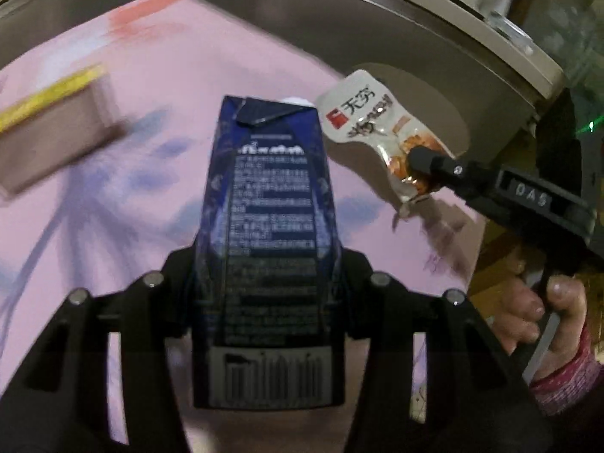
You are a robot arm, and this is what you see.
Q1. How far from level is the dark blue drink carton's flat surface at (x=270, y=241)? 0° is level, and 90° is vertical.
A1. 9 degrees

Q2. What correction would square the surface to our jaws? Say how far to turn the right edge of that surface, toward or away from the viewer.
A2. Turn it away from the viewer by 1 degree

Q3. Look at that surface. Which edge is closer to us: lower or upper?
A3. Lower

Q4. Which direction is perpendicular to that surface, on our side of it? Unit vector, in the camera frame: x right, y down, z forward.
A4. [0.12, -0.42, -0.90]

